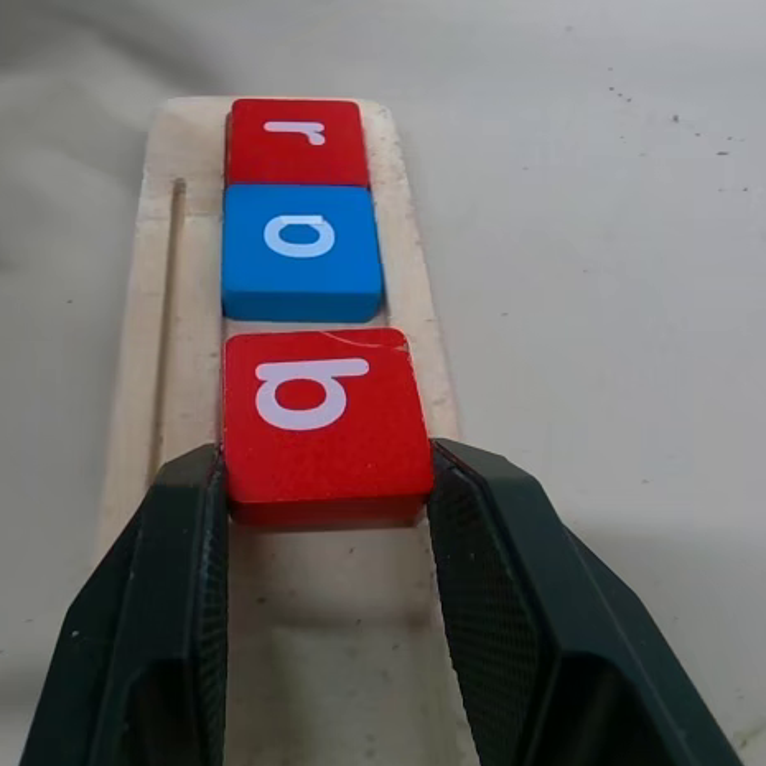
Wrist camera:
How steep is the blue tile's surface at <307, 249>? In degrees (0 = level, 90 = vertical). 2 degrees
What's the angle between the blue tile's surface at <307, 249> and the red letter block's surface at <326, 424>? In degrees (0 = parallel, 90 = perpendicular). 7 degrees
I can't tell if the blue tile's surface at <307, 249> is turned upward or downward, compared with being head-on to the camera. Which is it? upward
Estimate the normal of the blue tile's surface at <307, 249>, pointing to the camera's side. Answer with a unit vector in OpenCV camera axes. [0.19, -0.54, -0.82]
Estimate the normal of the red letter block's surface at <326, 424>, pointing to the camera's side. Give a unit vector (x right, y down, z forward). [0.10, -0.61, -0.78]
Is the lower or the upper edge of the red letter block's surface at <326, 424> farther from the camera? the upper edge
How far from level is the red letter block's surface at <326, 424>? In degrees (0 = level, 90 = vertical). 5 degrees
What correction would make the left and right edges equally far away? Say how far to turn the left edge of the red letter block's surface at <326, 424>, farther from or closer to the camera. turn it 2 degrees farther from the camera
